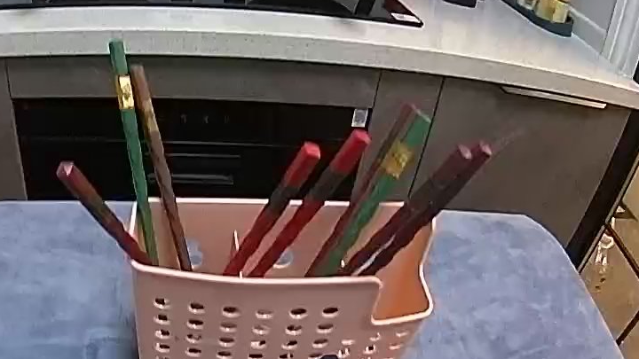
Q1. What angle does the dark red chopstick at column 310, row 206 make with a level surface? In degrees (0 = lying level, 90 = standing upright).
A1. 68 deg

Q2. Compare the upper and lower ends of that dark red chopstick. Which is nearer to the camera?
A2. upper

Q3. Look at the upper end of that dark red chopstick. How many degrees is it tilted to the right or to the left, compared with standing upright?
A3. 22 deg right

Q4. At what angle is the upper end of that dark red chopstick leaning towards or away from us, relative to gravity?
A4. 1 deg away

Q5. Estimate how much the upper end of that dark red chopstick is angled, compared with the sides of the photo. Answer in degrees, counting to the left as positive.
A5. -38

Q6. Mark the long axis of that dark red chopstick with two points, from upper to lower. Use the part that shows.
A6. column 366, row 132 and column 252, row 278

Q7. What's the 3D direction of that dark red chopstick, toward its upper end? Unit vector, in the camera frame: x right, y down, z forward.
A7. [0.53, -0.69, -0.50]

